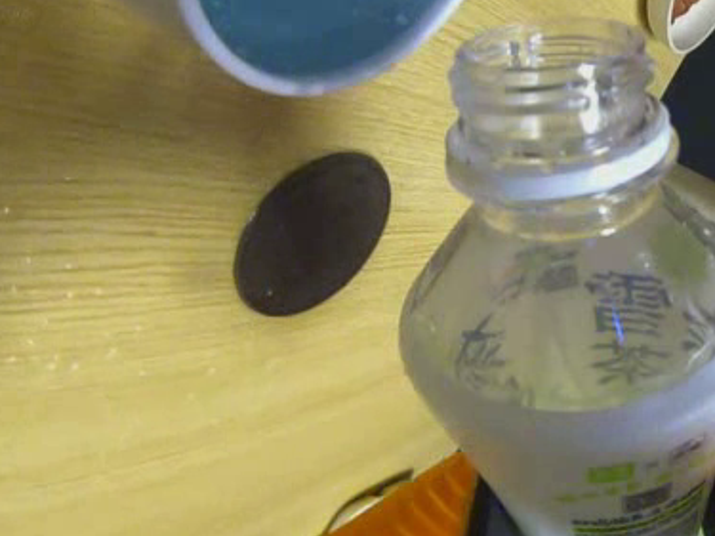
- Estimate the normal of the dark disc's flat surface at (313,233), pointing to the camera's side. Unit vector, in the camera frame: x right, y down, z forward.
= (0.72, 0.48, -0.50)
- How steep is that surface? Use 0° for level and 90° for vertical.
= 3°
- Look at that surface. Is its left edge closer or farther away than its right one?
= closer
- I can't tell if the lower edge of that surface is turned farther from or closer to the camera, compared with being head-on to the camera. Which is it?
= farther
